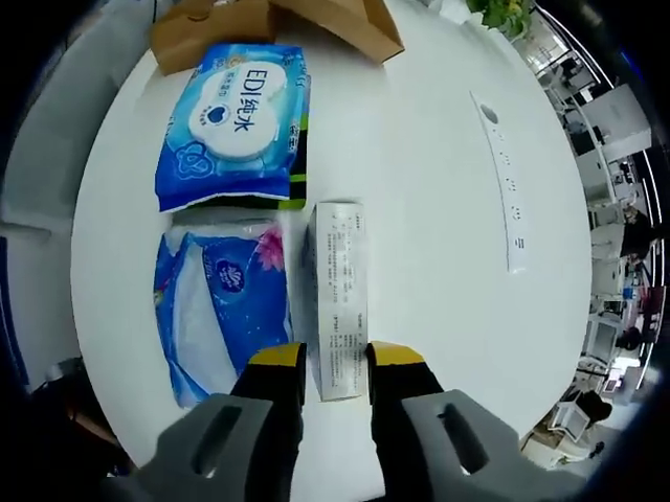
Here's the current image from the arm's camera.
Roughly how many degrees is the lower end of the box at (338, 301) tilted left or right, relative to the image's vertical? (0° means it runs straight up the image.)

right by 1 degree

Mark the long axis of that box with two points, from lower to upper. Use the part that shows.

(340, 400) and (336, 202)

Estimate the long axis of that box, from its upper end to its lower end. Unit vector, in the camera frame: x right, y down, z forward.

[0.02, 1.00, -0.07]

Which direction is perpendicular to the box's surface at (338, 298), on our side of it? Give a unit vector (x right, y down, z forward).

[0.18, -0.06, -0.98]

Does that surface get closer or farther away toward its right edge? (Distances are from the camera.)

farther away

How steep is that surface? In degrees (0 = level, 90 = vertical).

0 degrees

